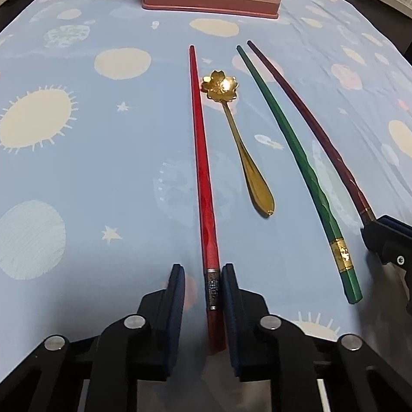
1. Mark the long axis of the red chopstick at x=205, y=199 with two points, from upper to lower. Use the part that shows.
x=191, y=45 and x=218, y=353
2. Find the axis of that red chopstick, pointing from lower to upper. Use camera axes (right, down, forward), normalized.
[-0.08, -0.89, 0.45]
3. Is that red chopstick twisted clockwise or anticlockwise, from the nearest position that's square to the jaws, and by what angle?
5 deg anticlockwise
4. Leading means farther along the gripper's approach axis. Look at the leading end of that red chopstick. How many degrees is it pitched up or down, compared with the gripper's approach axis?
47 deg up
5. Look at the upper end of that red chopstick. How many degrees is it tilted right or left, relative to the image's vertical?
5 deg left
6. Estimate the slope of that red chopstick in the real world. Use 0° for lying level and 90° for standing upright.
1 deg
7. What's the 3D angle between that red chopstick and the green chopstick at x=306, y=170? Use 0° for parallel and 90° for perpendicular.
9 deg
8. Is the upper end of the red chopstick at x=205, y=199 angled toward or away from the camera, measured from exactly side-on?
away from the camera
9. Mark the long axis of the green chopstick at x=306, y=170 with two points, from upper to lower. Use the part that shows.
x=237, y=46 and x=356, y=303
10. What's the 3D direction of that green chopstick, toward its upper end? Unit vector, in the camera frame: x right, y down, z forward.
[-0.22, -0.88, 0.42]
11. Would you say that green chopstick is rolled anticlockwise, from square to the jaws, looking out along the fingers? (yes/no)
yes
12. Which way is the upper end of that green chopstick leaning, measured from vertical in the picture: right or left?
left
